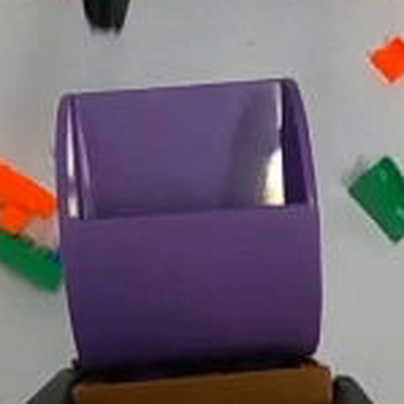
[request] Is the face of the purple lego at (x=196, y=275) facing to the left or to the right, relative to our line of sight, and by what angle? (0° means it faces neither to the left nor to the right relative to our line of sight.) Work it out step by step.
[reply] Normal (right, down, forward): [0.05, 0.30, -0.95]
Result: Right by 3 deg.
